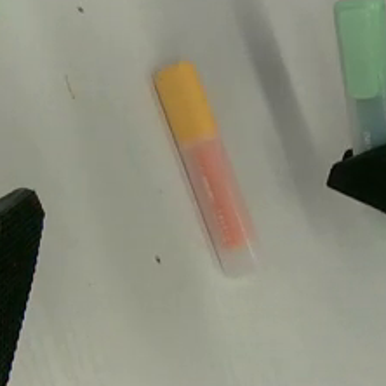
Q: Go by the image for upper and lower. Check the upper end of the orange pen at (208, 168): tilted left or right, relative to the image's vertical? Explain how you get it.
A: Ends: upper (170, 65); lower (247, 272)
Result: left
